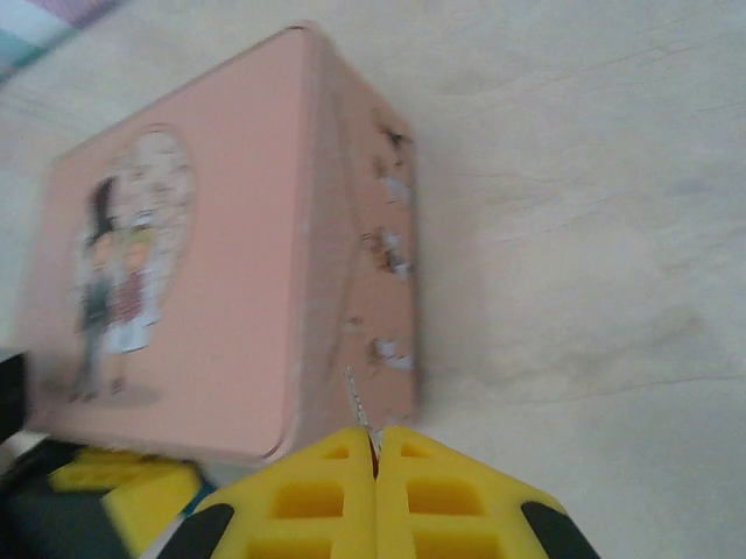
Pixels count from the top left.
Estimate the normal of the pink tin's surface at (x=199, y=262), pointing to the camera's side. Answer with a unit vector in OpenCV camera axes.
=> x=-0.54, y=-0.19, z=-0.82
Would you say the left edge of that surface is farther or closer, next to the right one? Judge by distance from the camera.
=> farther
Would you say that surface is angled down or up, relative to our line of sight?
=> up
